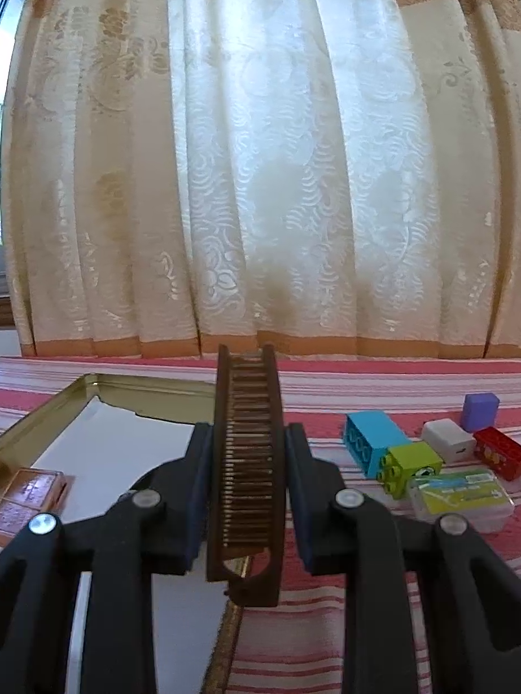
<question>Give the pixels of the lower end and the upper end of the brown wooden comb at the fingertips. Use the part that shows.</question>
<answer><245, 607> and <248, 344></answer>
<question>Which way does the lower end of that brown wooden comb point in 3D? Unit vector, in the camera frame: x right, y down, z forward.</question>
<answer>x=0.01, y=0.76, z=-0.65</answer>
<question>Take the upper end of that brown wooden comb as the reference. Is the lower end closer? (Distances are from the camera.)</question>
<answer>Yes.</answer>
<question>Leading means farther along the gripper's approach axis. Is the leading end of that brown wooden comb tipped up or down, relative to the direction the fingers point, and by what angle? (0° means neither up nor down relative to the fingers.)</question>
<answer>Up by 34°.</answer>
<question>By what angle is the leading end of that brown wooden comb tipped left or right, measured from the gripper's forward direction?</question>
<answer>Right by 1°.</answer>
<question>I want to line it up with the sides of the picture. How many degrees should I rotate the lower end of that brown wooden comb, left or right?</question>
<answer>Turn it right by 1°.</answer>
